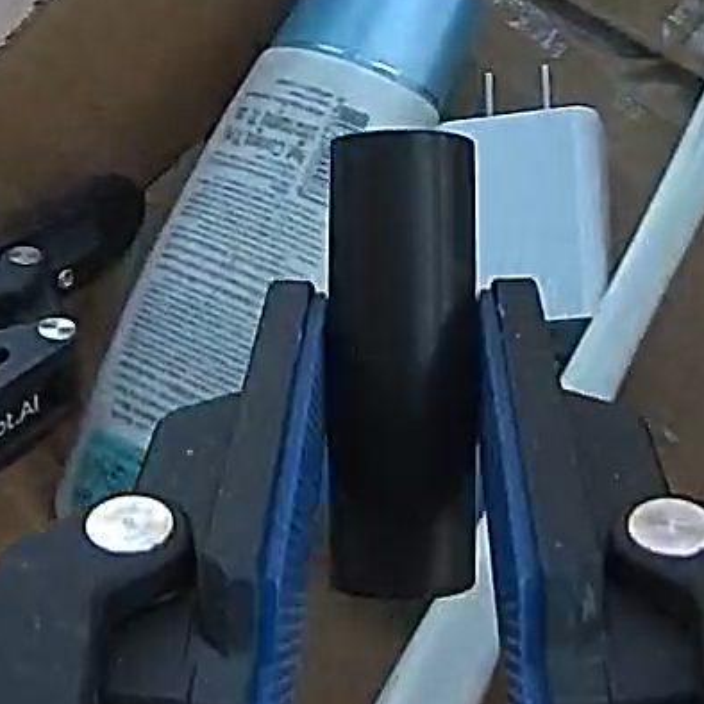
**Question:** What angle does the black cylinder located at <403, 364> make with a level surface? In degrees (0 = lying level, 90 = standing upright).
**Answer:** 23 degrees

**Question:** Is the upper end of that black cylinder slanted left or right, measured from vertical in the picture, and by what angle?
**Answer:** 0 degrees

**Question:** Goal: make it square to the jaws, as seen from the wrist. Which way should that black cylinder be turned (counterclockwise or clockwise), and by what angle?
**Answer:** 0 degrees

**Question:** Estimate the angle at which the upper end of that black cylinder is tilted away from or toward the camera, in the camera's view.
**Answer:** toward the camera by 8 degrees

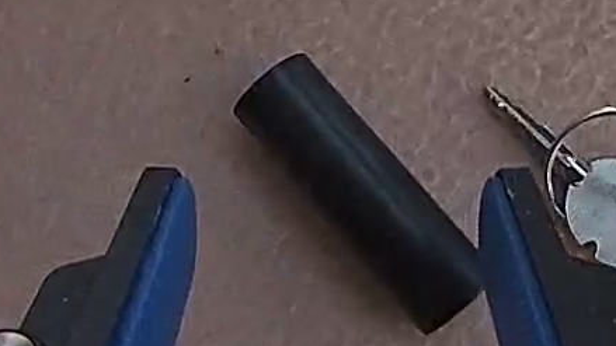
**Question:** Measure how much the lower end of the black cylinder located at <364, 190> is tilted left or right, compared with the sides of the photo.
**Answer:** right by 39 degrees

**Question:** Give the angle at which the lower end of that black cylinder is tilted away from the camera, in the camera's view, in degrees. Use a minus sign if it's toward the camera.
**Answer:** -5

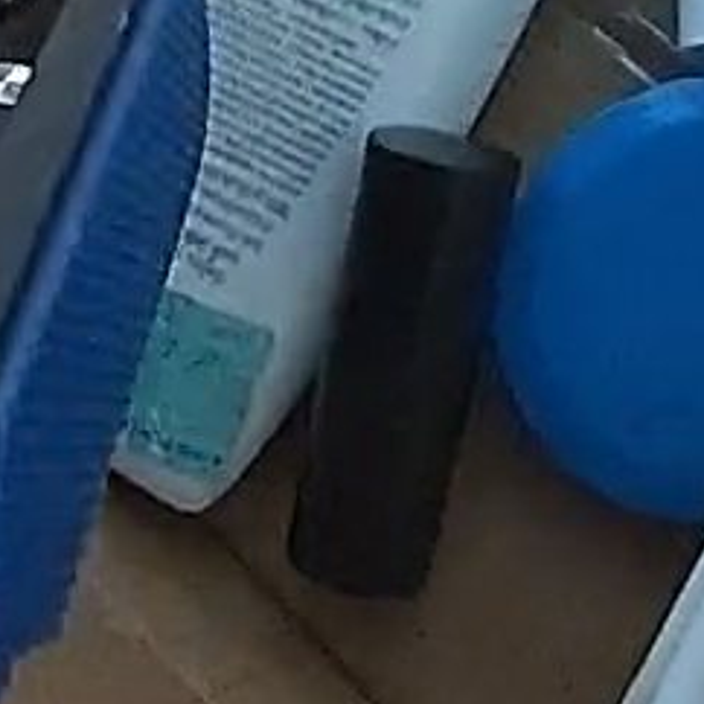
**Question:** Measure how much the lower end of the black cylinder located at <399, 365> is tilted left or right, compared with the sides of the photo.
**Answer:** left by 12 degrees

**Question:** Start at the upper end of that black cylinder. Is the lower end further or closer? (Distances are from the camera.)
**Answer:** further

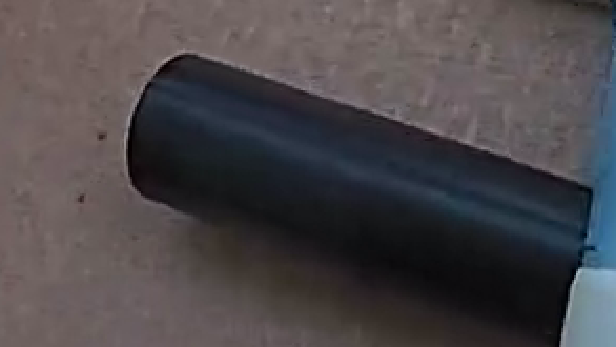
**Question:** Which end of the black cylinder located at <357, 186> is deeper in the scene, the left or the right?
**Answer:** the left end

